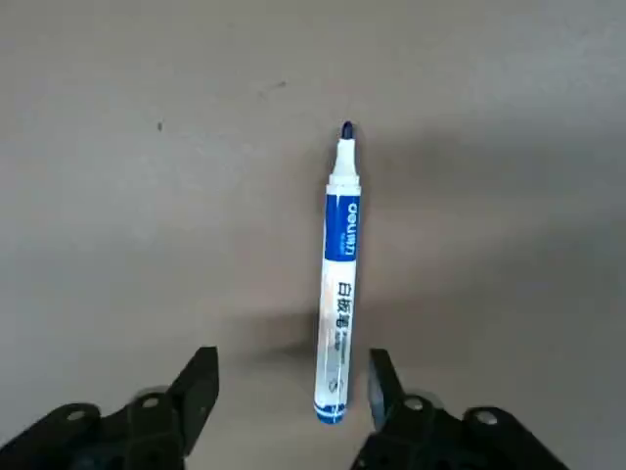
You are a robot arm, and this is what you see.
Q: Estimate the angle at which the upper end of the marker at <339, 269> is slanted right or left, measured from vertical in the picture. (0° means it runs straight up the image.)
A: 4 deg right
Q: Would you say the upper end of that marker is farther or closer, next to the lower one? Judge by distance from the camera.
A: closer
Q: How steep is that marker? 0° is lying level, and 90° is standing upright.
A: 0 deg
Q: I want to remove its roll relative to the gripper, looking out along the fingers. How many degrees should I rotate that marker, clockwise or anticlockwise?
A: turn it 3 deg anticlockwise
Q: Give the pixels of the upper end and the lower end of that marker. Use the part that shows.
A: <348, 121> and <328, 423>
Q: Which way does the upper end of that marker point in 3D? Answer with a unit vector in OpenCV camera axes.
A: (0.05, -0.99, -0.16)
